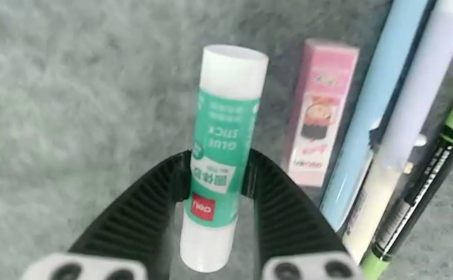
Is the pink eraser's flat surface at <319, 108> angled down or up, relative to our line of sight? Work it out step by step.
Normal (right, down, forward): (-0.06, 0.46, -0.89)
Result: Down

